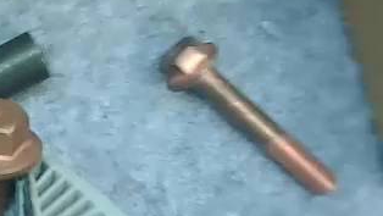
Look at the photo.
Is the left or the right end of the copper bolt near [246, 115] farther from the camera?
the right end
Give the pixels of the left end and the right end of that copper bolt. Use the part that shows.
[170, 49] and [332, 190]
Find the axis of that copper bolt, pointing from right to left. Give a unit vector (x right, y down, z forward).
x=-0.66, y=-0.60, z=-0.44
